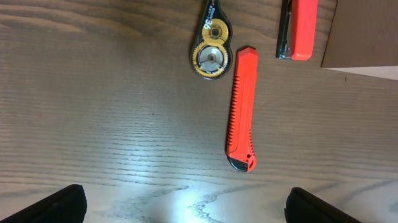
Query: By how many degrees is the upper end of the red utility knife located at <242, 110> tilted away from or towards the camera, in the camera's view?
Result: 6 degrees towards the camera
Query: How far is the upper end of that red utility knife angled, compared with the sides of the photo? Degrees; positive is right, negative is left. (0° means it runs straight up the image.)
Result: 4
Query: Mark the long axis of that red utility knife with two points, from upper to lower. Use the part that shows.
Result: <247, 47> and <237, 170>
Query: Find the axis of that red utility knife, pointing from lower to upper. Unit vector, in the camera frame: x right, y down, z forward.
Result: x=0.04, y=-0.99, z=-0.11
